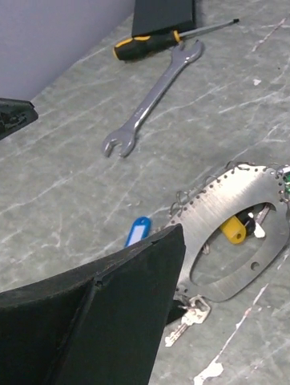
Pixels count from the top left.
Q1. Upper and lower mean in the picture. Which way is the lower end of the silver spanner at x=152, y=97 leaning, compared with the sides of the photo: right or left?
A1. left

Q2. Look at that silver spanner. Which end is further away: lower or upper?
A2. the upper end

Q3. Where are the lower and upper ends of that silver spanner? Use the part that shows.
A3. x=109, y=158 and x=196, y=37

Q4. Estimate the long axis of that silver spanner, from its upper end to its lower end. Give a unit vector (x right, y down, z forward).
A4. [-0.49, 0.84, -0.22]

